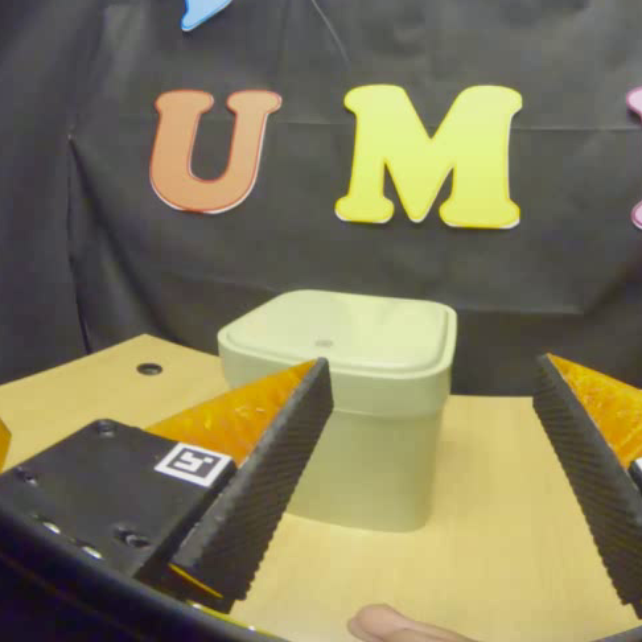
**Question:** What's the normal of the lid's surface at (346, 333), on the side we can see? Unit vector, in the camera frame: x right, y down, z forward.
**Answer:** x=0.02, y=-0.93, z=-0.37

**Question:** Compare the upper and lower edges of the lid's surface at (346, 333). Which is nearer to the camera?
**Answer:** lower

